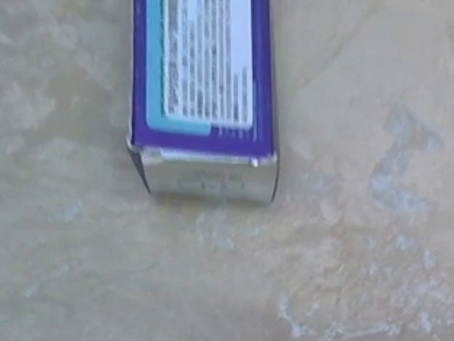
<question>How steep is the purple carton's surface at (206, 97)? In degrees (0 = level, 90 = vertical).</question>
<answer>2 deg</answer>
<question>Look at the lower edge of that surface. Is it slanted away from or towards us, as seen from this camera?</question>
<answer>towards</answer>
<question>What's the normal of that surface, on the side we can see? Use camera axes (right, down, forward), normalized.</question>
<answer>(0.03, -0.43, -0.90)</answer>
